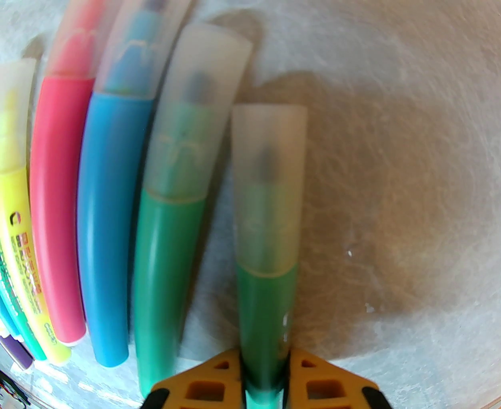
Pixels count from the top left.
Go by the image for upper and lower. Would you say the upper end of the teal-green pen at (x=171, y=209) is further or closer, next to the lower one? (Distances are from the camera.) Closer
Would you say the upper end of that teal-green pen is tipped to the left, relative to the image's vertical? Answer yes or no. No
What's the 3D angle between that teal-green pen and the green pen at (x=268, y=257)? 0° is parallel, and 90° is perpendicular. 16 degrees
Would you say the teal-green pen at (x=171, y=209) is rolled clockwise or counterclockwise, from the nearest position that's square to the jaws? CW
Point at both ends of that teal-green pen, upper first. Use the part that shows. (x=221, y=27) and (x=154, y=397)
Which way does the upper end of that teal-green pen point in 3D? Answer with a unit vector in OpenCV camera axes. [0.27, -0.93, -0.26]
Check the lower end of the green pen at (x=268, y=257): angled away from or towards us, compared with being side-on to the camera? Away
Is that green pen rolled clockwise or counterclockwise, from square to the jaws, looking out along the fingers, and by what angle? CW by 1 degree
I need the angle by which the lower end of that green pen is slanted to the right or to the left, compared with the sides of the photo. Left by 1 degree
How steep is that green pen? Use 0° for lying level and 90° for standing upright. 3 degrees
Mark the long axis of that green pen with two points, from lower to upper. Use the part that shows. (x=263, y=406) and (x=270, y=104)
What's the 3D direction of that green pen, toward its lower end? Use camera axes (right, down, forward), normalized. [0.00, 0.95, 0.31]
